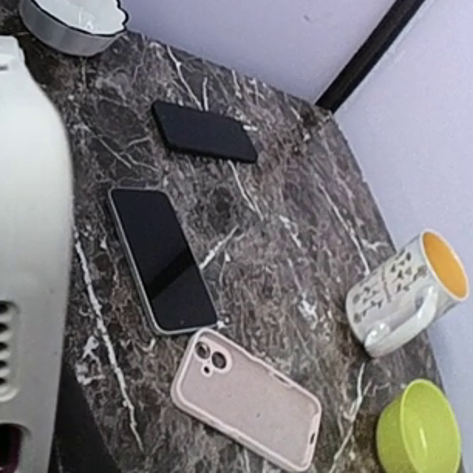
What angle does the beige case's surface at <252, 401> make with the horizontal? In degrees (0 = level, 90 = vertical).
1°.
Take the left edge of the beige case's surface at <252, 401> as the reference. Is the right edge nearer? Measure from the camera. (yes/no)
No.
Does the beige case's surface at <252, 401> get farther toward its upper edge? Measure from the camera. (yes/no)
Yes.
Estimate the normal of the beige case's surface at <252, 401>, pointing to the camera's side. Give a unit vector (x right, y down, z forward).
(0.60, -0.55, -0.58)
